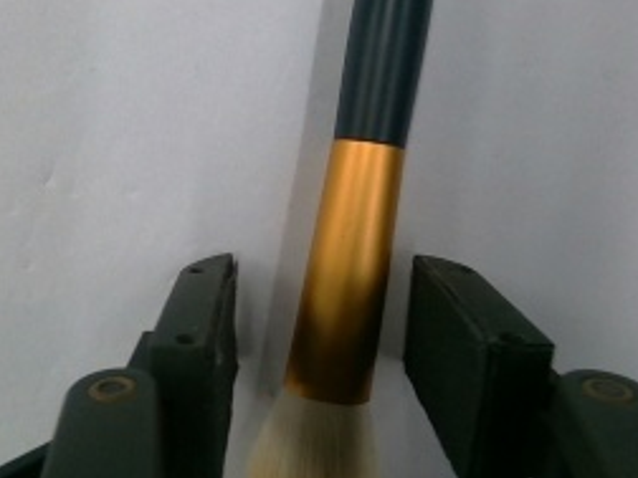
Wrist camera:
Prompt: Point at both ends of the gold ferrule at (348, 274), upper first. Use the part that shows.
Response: (376, 143) and (320, 401)

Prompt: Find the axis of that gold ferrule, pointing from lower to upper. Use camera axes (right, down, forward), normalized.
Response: [0.20, -0.98, -0.04]

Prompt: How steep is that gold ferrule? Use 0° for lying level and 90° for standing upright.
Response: 4 deg.

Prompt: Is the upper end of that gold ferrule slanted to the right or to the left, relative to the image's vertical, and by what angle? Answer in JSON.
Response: {"direction": "right", "degrees": 12}

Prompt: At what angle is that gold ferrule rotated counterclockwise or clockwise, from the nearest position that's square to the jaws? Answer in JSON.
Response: {"direction": "CW", "degrees": 11}

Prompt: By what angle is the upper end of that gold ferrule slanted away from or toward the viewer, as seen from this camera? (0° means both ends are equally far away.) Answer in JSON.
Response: {"direction": "toward", "degrees": 5}

